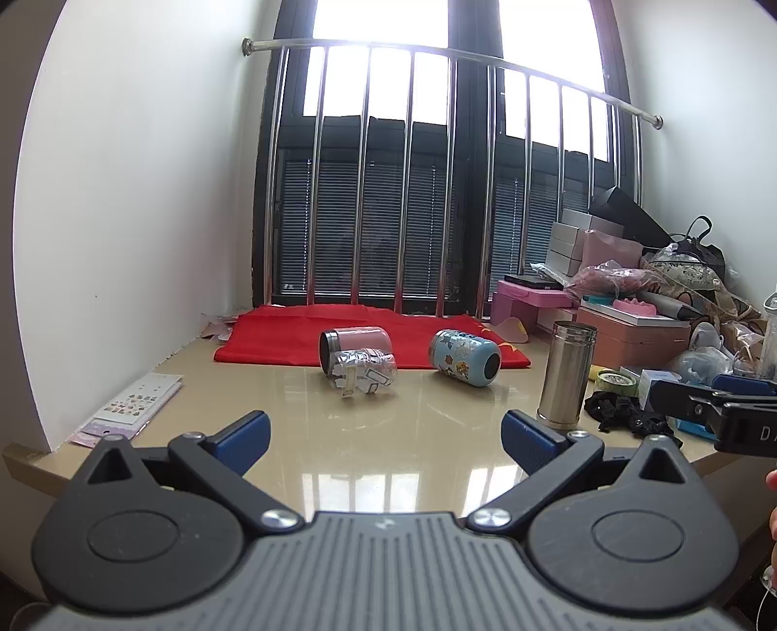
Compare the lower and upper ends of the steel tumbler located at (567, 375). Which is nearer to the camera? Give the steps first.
Ends: lower (554, 429); upper (576, 322)
Axis, upper to lower (right, down, forward): (-0.08, 0.98, 0.16)
Result: upper
